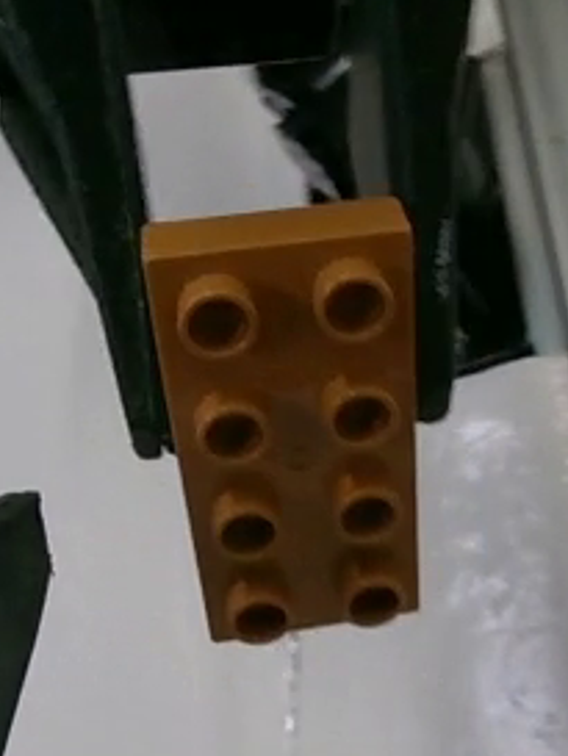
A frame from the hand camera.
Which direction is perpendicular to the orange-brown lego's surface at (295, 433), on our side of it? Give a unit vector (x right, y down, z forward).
(0.07, 0.49, -0.87)
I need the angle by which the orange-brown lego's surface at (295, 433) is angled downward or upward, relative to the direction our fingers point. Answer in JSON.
{"direction": "up", "degrees": 20}
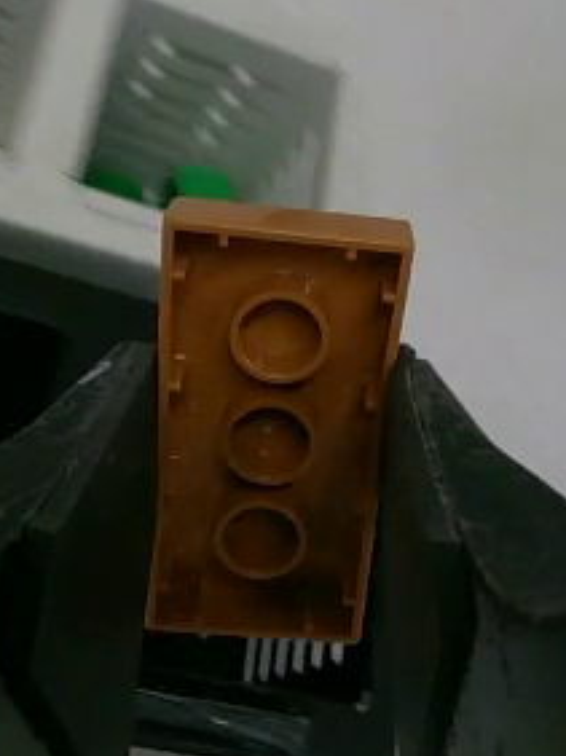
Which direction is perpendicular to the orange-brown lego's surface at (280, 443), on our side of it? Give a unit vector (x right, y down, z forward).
(0.01, 0.38, -0.92)
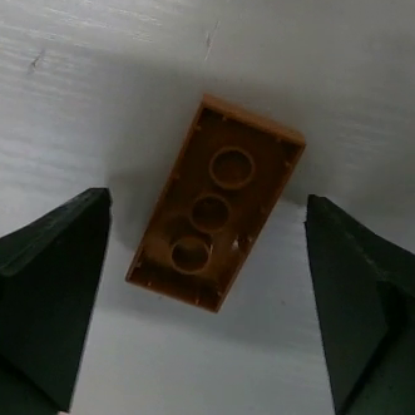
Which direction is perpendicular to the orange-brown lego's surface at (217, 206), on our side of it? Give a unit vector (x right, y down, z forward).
(0.01, 0.53, -0.85)
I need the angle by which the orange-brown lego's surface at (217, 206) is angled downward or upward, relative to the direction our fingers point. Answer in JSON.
{"direction": "up", "degrees": 26}
